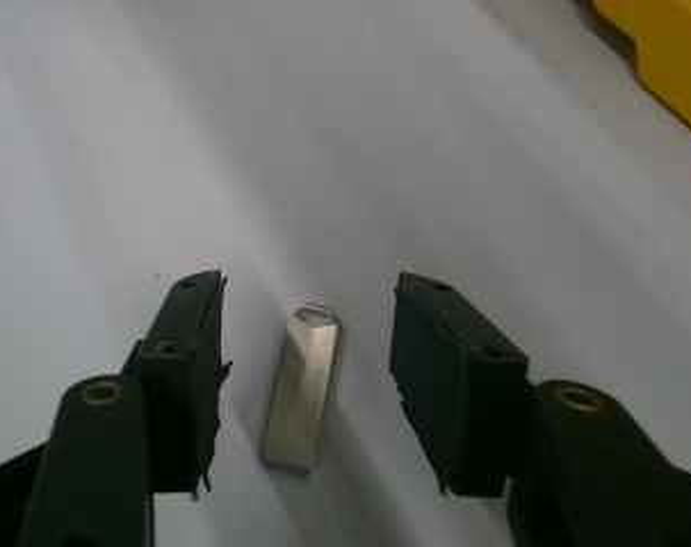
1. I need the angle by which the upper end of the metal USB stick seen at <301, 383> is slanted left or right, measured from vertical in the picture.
12° right
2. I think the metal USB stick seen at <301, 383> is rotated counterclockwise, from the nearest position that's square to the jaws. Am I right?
nope
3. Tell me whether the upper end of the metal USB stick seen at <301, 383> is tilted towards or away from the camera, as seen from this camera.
away
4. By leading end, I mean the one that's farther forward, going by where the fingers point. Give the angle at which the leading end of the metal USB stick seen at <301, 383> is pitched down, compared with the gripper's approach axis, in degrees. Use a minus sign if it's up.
-49
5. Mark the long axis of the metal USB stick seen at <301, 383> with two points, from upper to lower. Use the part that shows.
<317, 305> and <284, 466>
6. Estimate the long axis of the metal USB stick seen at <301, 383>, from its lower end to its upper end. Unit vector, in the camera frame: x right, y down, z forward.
[0.16, -0.90, 0.41]
